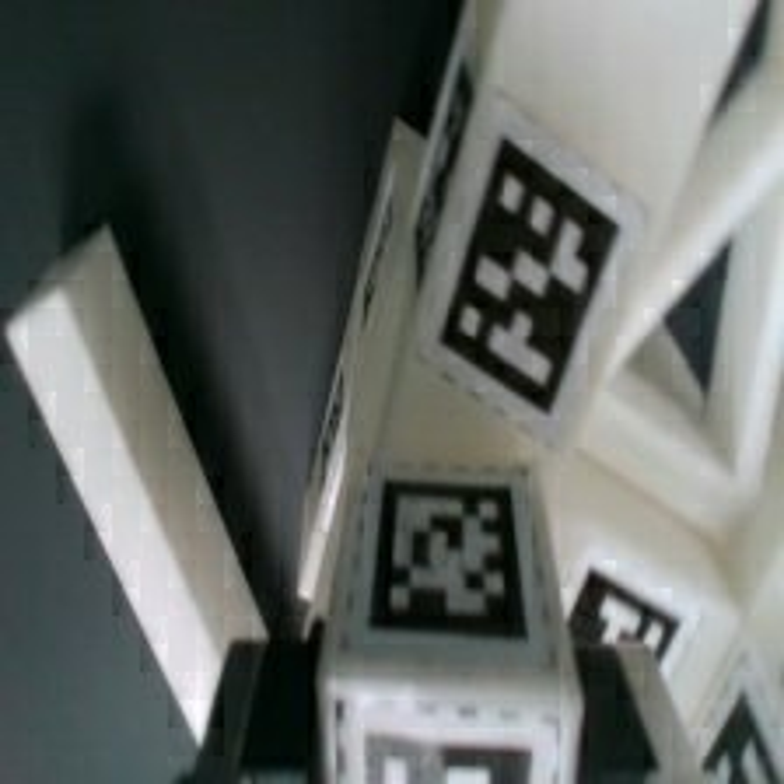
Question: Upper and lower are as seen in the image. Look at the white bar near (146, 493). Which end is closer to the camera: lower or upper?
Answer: The upper end

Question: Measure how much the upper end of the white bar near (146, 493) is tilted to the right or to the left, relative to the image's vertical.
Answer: To the left by 23°

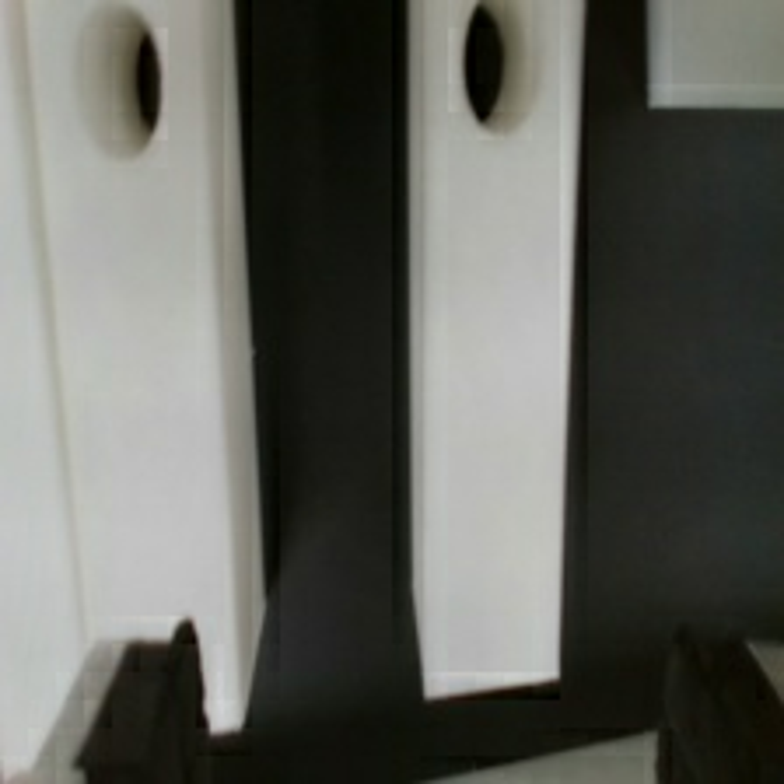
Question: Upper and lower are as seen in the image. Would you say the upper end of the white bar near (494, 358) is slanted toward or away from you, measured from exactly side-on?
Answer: Toward me

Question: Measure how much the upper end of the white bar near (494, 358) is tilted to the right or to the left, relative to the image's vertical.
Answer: To the right by 2°

